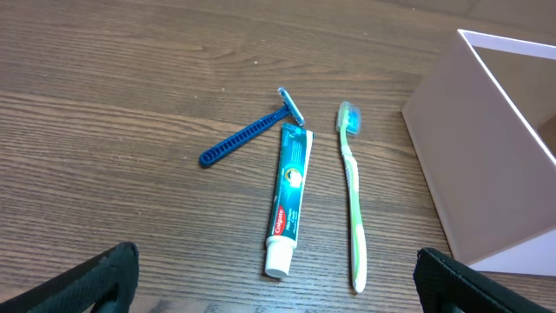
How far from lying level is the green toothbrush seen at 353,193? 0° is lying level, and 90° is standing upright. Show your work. Ends: lower 363,292; upper 344,101
Axis, upper to lower (right, down, forward): [-0.08, 0.78, -0.62]
Up: [0.15, -0.60, -0.78]
Result: 0 degrees
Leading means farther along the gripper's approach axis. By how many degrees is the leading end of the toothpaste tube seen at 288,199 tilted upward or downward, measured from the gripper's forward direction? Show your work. Ends: upper 299,125; lower 275,277
Axis, lower to upper (right, down, forward): [0.15, -0.74, 0.66]
Fingers: [0.01, -0.43, 0.90]
Result: up by 22 degrees
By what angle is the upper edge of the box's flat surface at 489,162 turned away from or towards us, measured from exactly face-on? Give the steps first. Normal (right, down, forward): [-0.99, -0.13, -0.11]
Result: away by 10 degrees
